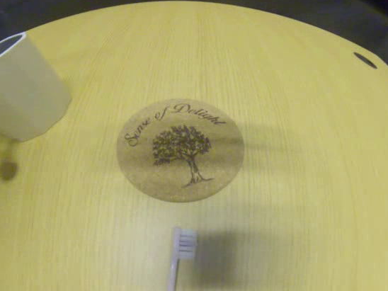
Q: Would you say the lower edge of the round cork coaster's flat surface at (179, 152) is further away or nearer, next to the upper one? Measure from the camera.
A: Nearer.
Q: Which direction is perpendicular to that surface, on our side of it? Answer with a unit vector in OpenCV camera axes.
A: x=0.03, y=-0.48, z=-0.88
